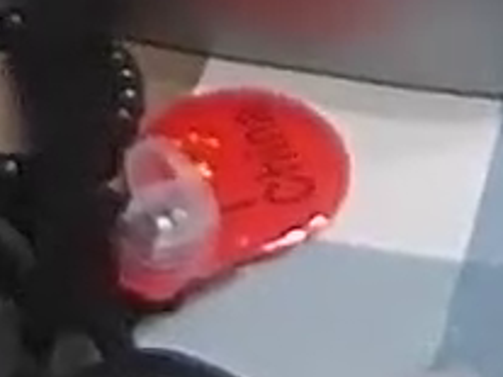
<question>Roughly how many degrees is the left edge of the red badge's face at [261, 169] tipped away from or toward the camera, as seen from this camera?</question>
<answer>Toward by 1°</answer>
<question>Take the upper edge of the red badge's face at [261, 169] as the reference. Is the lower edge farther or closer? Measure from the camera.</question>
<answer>Closer</answer>
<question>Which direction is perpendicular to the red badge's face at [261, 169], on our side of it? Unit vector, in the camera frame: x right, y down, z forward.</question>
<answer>[0.01, -0.55, -0.83]</answer>
